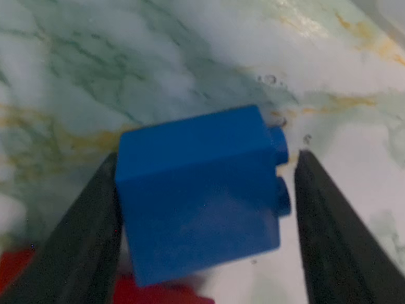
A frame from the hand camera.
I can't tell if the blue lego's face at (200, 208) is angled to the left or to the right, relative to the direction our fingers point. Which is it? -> right
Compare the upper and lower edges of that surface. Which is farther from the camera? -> lower
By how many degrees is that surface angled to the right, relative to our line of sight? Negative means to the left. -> 12
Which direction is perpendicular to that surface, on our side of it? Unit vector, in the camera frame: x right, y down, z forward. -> (0.15, 0.60, -0.79)
